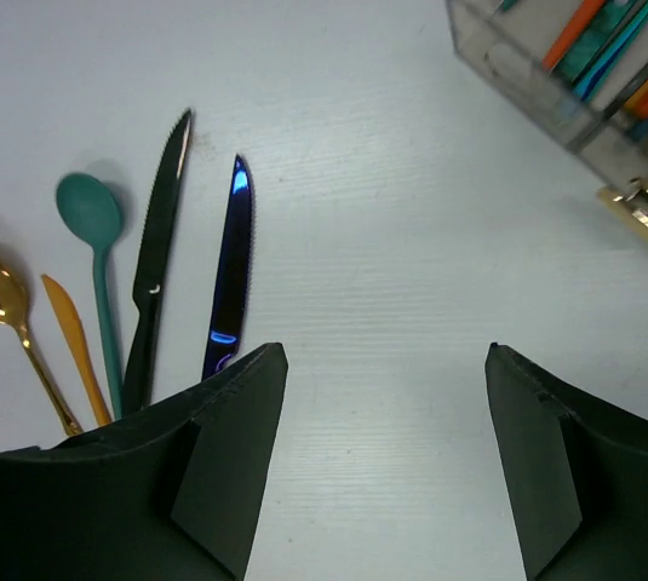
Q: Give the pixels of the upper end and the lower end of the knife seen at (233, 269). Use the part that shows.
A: (247, 157) and (219, 380)
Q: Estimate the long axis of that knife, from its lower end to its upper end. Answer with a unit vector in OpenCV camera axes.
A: [0.15, -0.98, -0.15]
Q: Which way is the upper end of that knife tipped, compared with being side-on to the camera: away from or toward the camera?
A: toward the camera
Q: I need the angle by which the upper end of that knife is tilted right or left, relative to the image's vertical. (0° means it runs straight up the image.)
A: right by 7°
